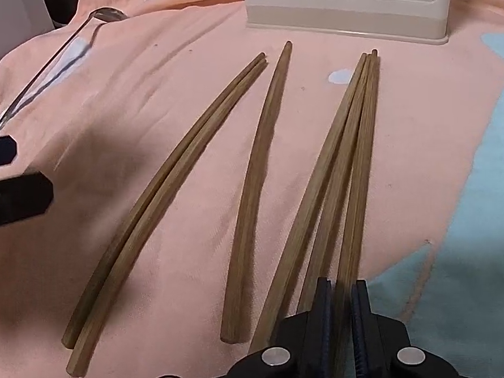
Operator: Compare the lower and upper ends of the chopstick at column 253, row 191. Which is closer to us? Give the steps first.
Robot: Ends: upper column 287, row 41; lower column 230, row 343
Axis, lower to upper (right, down, forward): [0.15, -0.76, 0.64]
Result: The lower end.
